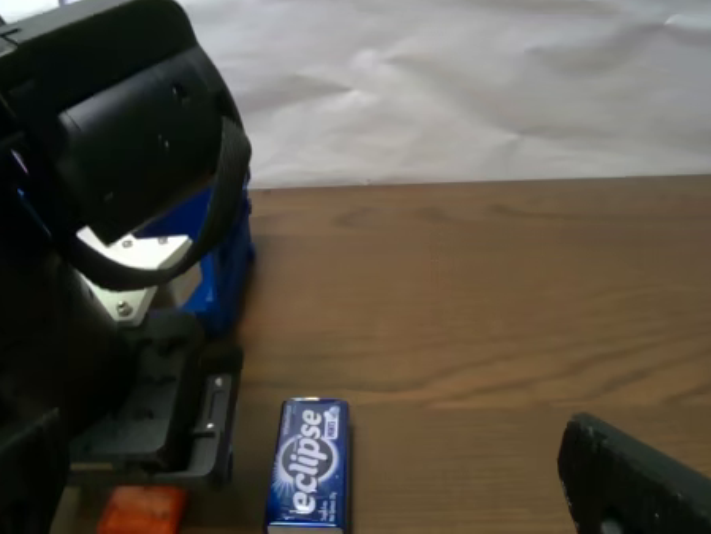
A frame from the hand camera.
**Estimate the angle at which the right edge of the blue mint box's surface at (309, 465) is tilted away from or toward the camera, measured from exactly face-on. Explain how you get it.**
Normal (right, down, forward): (-0.02, -0.84, -0.54)
Result: toward by 5 degrees

